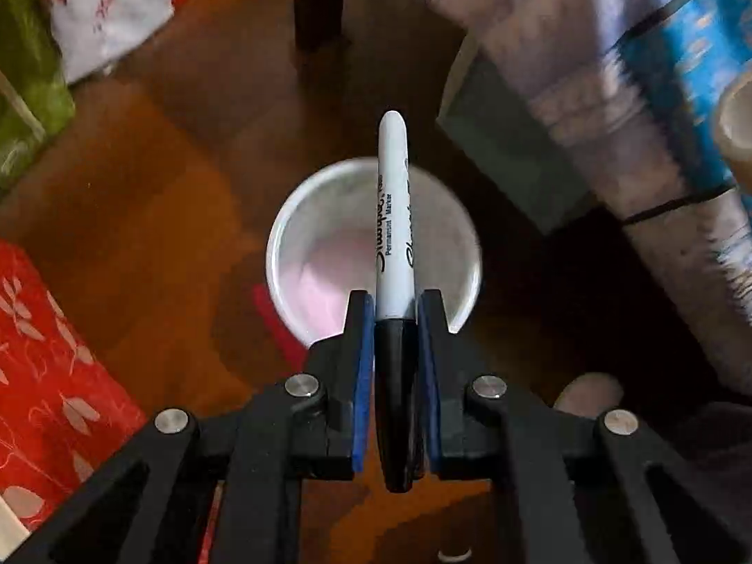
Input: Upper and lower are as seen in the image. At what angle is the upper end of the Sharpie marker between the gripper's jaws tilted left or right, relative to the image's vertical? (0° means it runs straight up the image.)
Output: 1 deg left
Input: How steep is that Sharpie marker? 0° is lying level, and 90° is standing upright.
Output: 16 deg
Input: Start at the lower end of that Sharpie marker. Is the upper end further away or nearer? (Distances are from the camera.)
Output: further away
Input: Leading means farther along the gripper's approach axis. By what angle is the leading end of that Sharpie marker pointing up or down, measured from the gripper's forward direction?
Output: 39 deg up
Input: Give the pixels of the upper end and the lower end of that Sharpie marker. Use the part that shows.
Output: (391, 111) and (399, 491)
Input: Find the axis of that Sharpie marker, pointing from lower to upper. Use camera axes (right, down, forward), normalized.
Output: x=0.00, y=-0.91, z=0.42
